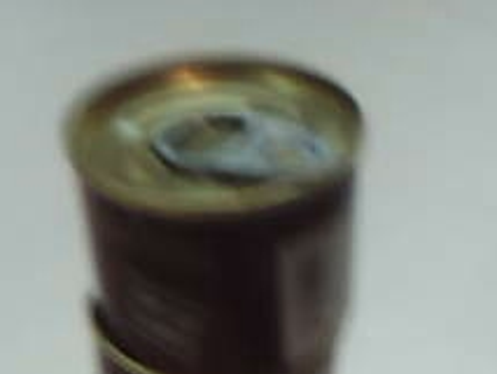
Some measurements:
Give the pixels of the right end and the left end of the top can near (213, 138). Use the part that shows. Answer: (360, 124) and (67, 151)
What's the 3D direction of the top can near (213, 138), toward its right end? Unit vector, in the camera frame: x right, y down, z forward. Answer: [0.99, -0.09, 0.13]
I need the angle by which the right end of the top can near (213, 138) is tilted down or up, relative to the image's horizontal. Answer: Up by 5 degrees
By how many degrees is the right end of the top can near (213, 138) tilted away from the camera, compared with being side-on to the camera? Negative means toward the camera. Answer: 6
